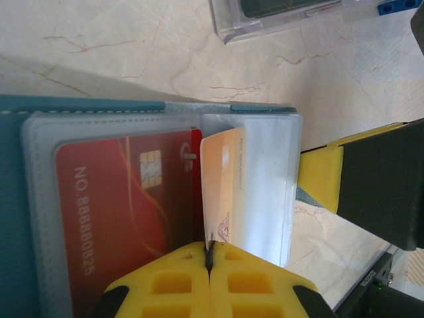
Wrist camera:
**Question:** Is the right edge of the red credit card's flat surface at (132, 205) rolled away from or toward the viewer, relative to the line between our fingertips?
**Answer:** away

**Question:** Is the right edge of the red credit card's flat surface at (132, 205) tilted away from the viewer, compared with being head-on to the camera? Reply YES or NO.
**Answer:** YES

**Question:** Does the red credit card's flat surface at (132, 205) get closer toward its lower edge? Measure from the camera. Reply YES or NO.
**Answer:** NO

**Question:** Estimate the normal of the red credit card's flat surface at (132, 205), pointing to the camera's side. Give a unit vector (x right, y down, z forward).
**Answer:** (0.73, 0.15, -0.66)

